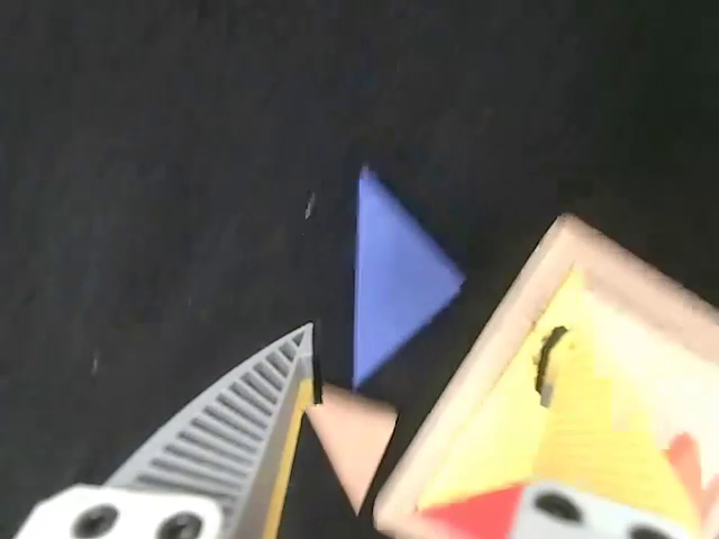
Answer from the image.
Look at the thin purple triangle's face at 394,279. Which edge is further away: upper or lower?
lower

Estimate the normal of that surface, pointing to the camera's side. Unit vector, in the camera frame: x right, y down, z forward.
x=0.05, y=0.22, z=-0.97

